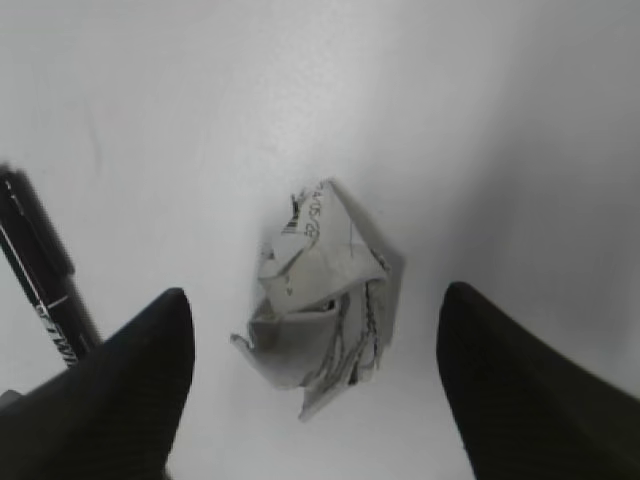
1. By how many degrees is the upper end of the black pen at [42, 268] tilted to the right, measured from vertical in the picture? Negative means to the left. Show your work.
Ends: upper [2, 170]; lower [81, 361]
Result: -22
